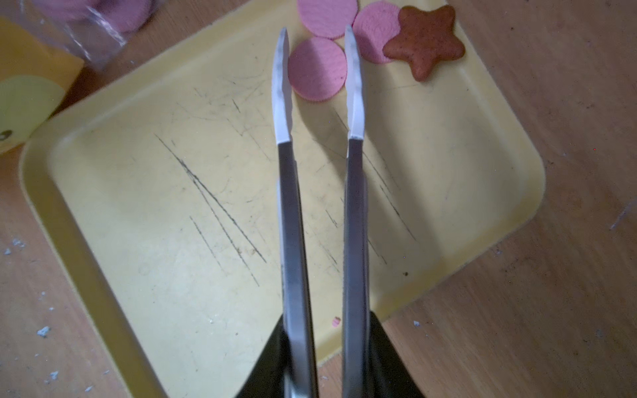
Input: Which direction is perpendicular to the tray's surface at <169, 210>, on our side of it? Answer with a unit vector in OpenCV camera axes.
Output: x=0.00, y=-0.04, z=-1.00
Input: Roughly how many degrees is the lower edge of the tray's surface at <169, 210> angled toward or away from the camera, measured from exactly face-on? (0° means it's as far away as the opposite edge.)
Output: 0 degrees
